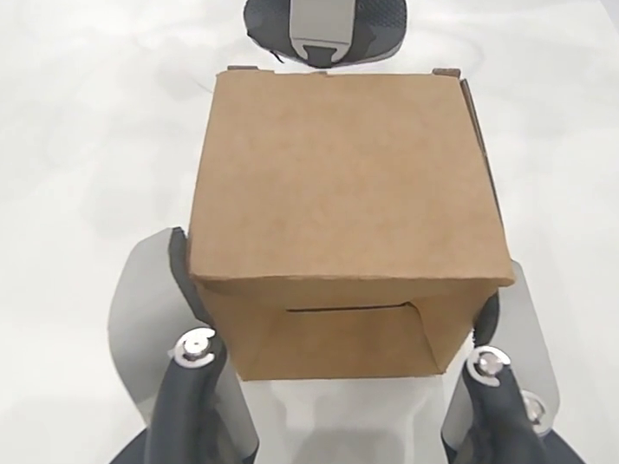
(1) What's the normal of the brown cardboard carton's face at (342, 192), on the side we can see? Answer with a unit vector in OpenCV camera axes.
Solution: x=-0.03, y=-0.61, z=-0.79
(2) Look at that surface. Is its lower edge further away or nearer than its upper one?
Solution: nearer
